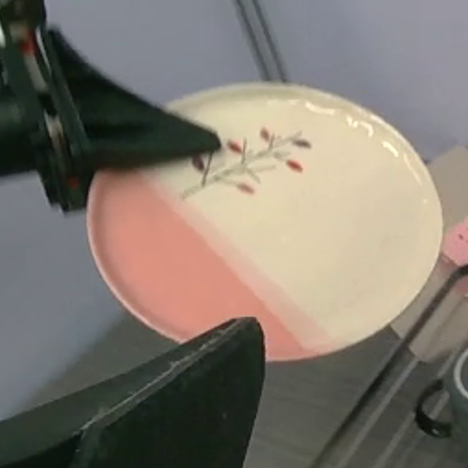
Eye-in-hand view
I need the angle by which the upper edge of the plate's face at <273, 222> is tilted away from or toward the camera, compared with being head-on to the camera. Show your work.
Normal (right, down, forward): (-0.02, -0.57, -0.82)
Result: away from the camera by 36 degrees
